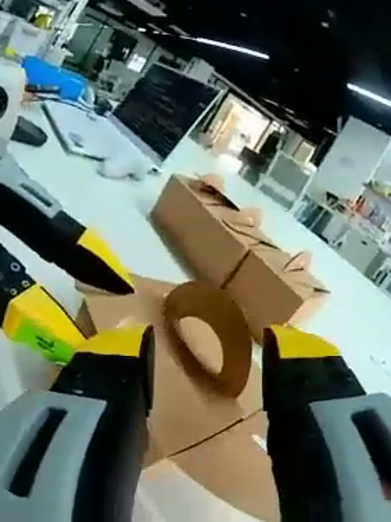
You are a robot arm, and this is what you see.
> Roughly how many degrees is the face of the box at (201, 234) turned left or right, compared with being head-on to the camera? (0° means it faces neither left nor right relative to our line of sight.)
44° left
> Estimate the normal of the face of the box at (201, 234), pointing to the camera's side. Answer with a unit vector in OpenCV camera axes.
(-0.70, -0.03, -0.71)
